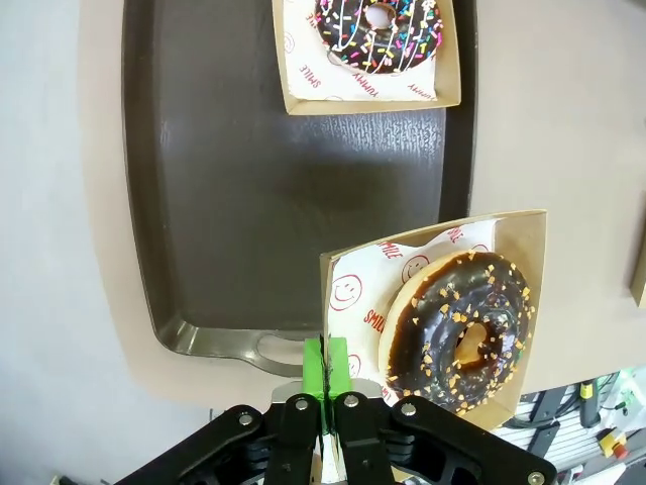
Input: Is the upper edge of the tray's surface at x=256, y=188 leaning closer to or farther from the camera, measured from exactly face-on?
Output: closer to the camera
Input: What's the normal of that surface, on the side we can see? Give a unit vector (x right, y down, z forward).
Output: (0.01, 0.34, -0.94)
